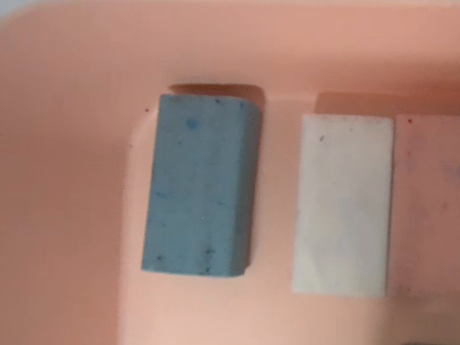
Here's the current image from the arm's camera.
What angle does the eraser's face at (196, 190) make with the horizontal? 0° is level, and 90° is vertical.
2 deg
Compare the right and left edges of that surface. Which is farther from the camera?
The left edge
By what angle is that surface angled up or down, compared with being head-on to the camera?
Up by 2 deg
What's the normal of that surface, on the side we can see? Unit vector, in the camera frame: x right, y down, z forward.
[-0.47, -0.07, -0.88]
